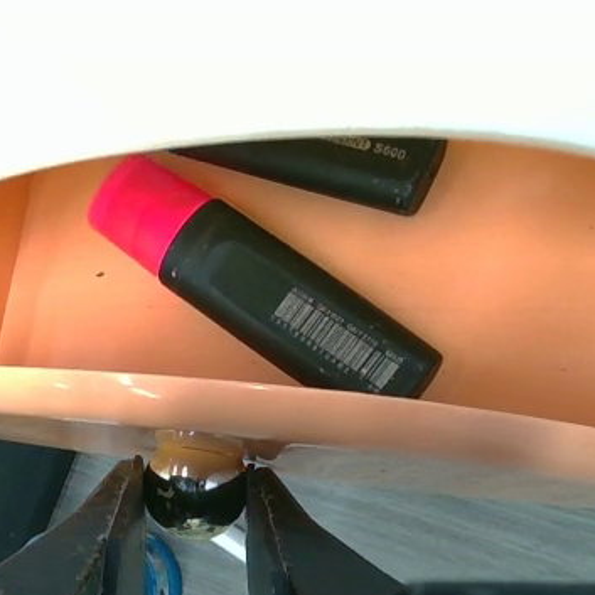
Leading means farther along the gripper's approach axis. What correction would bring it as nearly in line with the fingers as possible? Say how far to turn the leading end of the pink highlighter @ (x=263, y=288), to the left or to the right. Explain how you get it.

Ends: left (x=104, y=180); right (x=419, y=395)
Axis, right to left (right, down, forward): x=-0.78, y=-0.53, z=0.32
Fingers: x=-0.08, y=-0.66, z=0.75
Result: turn it 49° to the right

